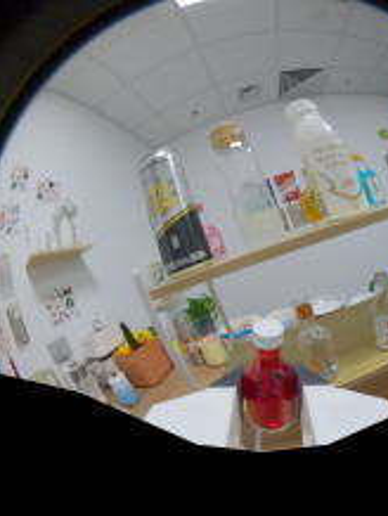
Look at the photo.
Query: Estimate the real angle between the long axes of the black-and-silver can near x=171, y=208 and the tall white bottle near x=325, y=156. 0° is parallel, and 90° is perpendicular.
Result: 5 degrees
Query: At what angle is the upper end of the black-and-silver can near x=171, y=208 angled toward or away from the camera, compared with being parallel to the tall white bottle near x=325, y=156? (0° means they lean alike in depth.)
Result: toward the camera by 5 degrees
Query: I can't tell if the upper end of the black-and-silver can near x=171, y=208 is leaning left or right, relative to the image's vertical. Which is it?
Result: left
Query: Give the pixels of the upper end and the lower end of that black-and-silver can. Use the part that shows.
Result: x=158, y=149 and x=190, y=267
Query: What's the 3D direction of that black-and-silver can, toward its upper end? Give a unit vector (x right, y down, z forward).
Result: [-0.34, -0.94, 0.04]
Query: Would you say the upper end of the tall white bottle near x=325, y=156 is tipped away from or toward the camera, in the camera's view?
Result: away from the camera
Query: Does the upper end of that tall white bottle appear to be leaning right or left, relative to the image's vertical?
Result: left
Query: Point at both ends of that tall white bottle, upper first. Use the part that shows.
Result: x=293, y=102 and x=352, y=215
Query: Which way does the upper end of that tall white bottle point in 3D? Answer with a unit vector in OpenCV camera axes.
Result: [-0.34, -0.93, 0.12]
